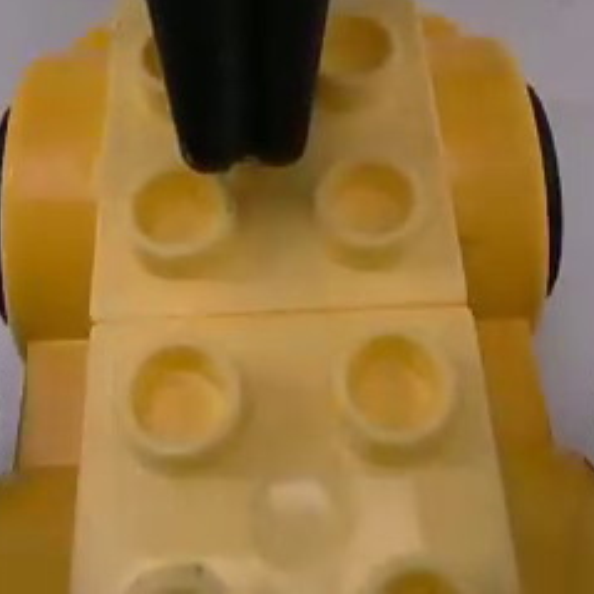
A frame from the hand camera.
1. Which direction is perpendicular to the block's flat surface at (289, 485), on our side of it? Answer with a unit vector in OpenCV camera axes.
[-0.01, -0.31, -0.95]
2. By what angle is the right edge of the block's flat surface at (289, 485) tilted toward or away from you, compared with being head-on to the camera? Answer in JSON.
{"direction": "toward", "degrees": 1}
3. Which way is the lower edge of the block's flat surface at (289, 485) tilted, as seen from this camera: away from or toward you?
toward
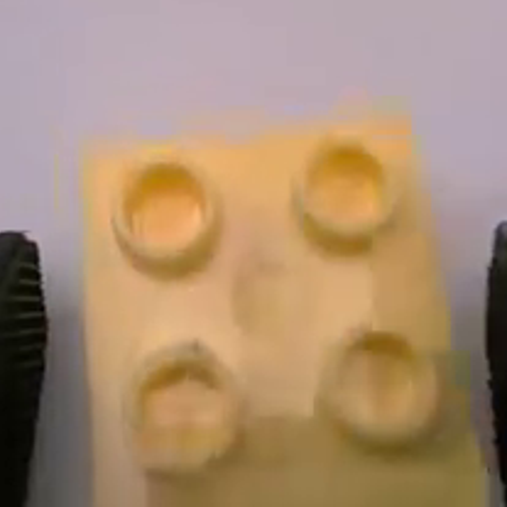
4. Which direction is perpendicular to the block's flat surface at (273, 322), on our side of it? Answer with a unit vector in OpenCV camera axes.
[0.03, -0.15, -0.99]
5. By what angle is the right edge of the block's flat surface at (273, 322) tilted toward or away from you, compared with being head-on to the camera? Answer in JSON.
{"direction": "away", "degrees": 3}
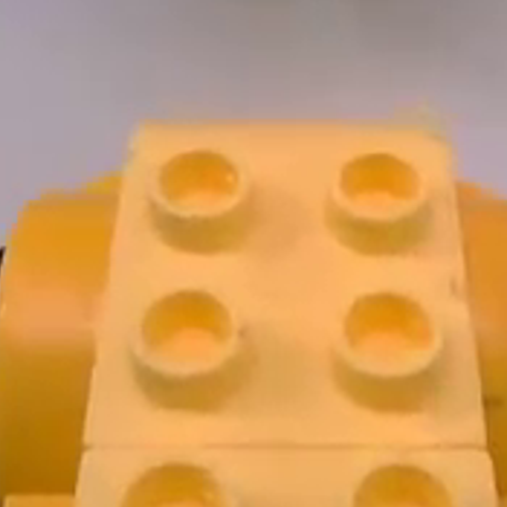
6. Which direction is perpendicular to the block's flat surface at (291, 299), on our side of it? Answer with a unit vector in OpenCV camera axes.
[0.00, -0.65, -0.76]
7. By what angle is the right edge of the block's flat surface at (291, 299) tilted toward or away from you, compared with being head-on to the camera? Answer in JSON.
{"direction": "away", "degrees": 2}
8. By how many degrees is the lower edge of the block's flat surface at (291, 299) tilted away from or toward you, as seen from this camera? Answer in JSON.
{"direction": "toward", "degrees": 38}
